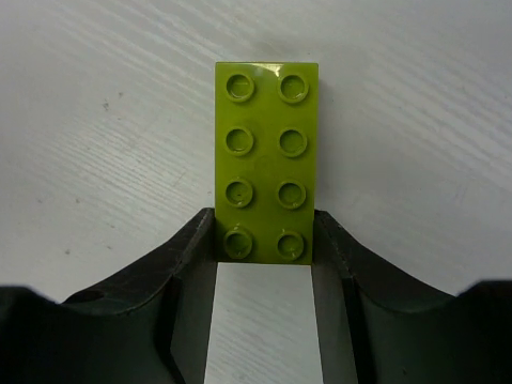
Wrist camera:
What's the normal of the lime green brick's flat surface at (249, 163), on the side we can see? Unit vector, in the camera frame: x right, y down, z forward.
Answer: [-0.11, 0.17, -0.98]
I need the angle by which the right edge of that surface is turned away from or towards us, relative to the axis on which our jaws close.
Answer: towards by 4°
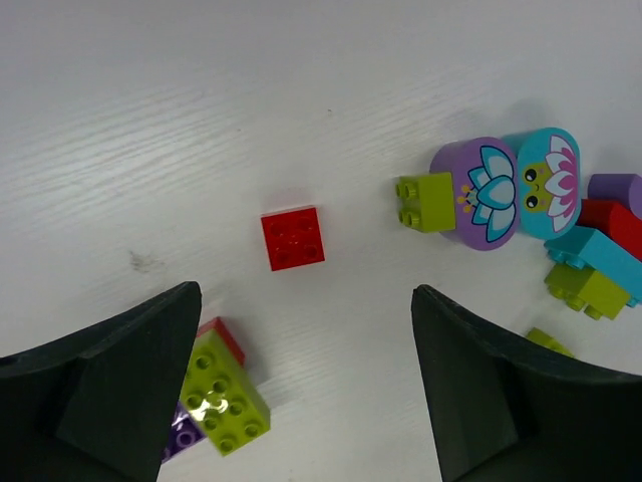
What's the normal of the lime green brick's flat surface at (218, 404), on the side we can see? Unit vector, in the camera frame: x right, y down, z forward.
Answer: [0.18, 0.14, -0.97]
